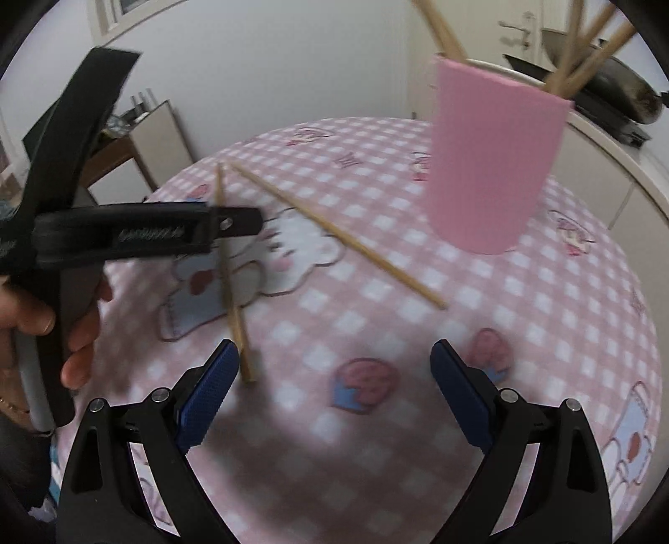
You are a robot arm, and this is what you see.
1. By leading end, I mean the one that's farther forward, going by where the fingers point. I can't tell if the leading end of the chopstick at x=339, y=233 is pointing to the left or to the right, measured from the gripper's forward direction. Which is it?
to the left
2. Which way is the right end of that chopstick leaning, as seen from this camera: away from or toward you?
toward me
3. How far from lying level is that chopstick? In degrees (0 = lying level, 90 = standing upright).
1°
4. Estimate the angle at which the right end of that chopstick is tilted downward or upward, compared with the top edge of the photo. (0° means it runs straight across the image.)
downward by 34°
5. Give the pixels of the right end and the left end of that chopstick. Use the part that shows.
x=446, y=309 and x=230, y=163
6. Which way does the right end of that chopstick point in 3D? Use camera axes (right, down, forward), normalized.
(0.67, 0.54, -0.51)
